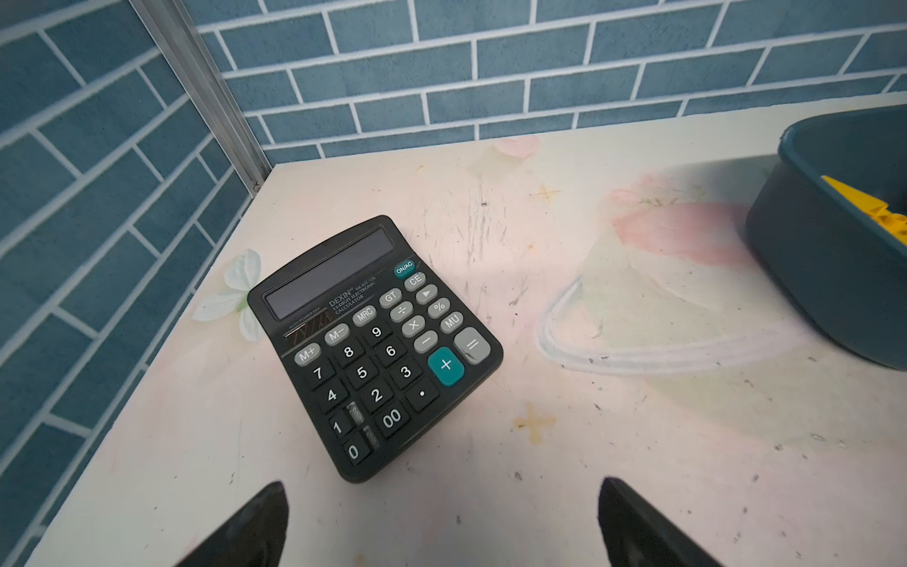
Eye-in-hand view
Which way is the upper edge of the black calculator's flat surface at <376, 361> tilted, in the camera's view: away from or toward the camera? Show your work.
Normal (right, down, forward): [0.03, -0.61, -0.80]
Result: Away
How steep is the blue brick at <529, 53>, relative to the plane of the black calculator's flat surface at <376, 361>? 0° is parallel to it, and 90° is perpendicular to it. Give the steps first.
Ends: right <586, 43>; left <477, 62>
Axis, left to right (right, down, forward): [0.99, -0.08, -0.09]
Other normal: [0.03, -0.61, -0.80]
Result: 9°
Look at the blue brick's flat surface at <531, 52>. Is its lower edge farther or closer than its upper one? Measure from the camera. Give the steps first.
Normal (right, down, forward): [-0.01, 0.69, -0.72]
Result: Farther
